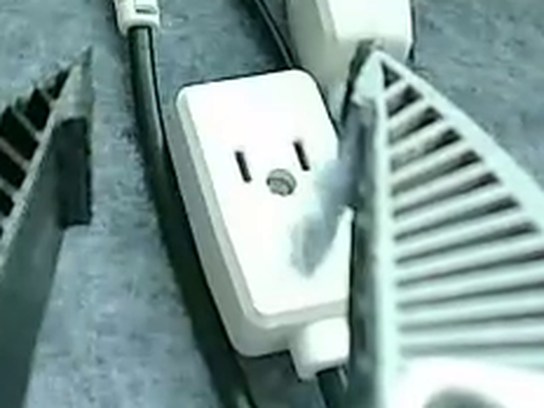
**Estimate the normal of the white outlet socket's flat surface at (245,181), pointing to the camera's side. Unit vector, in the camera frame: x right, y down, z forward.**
[0.20, -0.51, -0.83]

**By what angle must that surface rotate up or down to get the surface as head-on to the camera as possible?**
Turn it down by 33 deg

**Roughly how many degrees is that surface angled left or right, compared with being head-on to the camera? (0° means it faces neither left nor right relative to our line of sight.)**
Right by 12 deg

